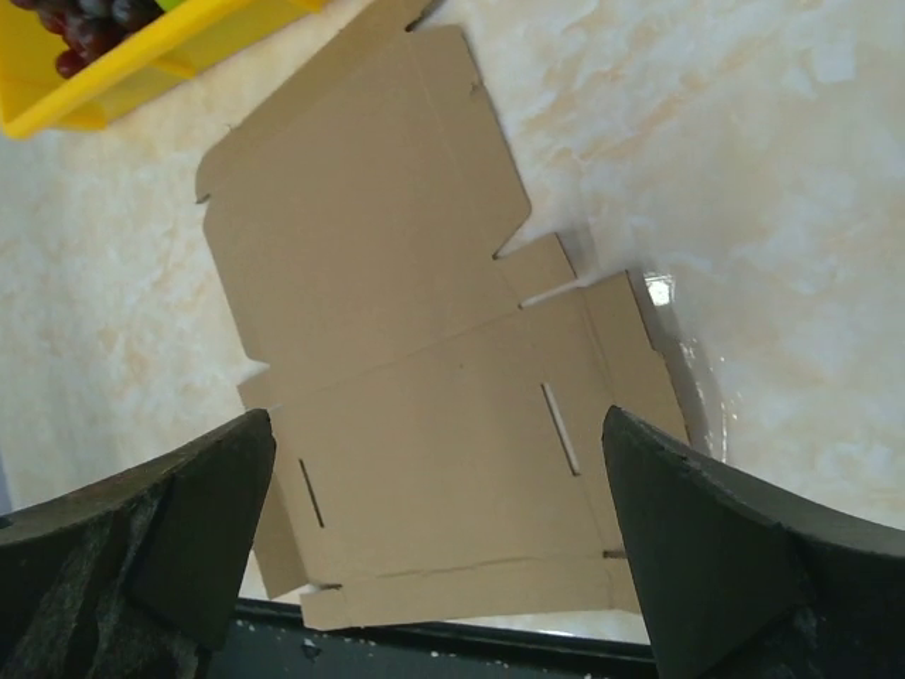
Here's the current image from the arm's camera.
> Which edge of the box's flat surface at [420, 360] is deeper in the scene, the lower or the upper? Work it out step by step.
Normal (right, down, forward): (-0.52, 0.12, -0.84)
Result: Lower.
